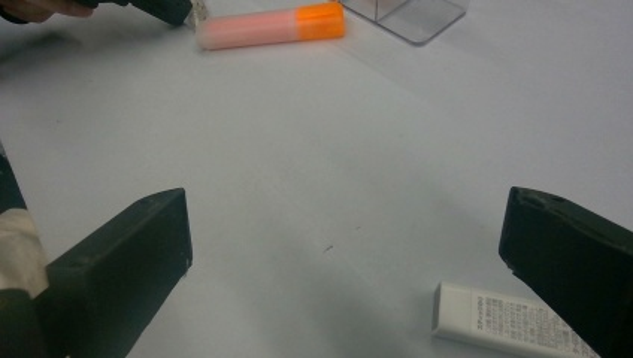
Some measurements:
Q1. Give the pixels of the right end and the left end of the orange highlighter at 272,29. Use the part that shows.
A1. 345,26 and 196,32

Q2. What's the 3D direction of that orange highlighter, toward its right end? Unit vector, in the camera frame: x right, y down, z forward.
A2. (1.00, 0.01, -0.09)

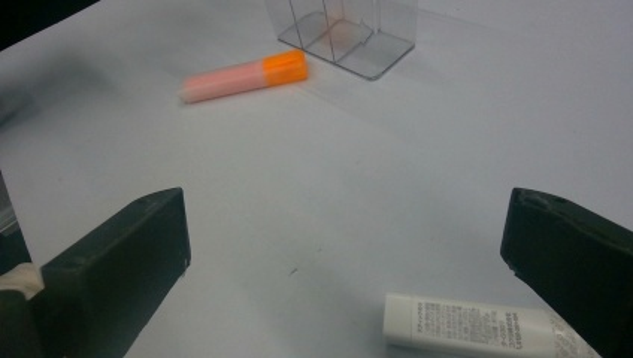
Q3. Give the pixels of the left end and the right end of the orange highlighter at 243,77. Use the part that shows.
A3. 178,92 and 306,63

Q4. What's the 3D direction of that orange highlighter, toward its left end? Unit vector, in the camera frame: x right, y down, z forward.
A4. (-0.98, 0.18, 0.13)

